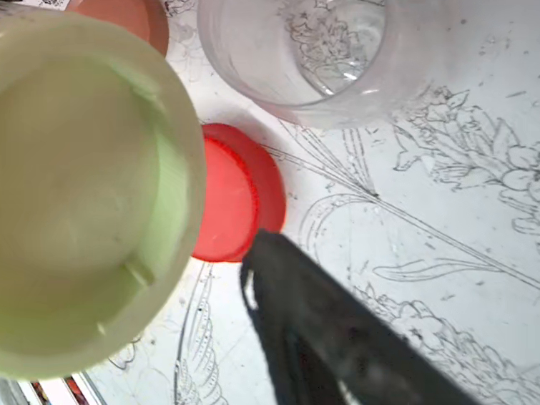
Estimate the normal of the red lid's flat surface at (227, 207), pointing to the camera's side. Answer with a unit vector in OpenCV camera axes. x=-0.27, y=0.16, z=-0.95
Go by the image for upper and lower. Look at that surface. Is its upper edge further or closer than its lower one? Closer.
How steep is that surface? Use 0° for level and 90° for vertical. 3°.
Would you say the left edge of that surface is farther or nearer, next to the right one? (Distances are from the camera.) Farther.
